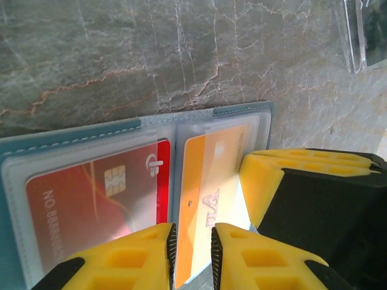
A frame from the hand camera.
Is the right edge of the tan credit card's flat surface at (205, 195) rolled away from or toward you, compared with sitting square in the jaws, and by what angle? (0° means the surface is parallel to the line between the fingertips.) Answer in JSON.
{"direction": "away", "degrees": 46}

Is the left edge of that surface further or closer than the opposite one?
closer

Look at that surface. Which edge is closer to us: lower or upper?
upper

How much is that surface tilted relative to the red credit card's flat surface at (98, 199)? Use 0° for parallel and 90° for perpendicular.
3 deg

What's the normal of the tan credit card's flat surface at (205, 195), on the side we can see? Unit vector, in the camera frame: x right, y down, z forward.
[0.72, 0.28, -0.64]

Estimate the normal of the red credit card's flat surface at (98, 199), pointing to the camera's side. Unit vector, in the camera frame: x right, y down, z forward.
[0.68, 0.29, -0.67]

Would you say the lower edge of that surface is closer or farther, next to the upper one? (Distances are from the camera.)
farther

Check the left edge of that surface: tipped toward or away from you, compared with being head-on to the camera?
toward

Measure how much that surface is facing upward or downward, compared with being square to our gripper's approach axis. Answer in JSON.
{"direction": "up", "degrees": 2}

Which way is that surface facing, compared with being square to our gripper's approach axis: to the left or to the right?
right

